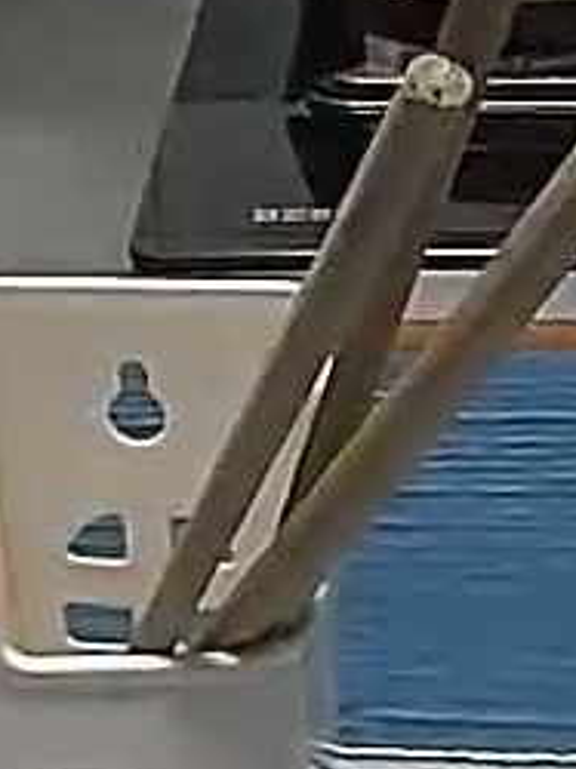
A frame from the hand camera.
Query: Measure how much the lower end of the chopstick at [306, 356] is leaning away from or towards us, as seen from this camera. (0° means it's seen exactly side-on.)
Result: 45° away
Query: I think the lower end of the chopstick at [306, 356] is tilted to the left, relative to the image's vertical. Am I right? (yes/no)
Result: Yes
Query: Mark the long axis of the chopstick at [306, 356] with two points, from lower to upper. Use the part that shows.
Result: [142, 646] and [470, 67]
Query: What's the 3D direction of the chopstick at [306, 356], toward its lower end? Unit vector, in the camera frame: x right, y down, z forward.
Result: (-0.35, 0.62, 0.70)
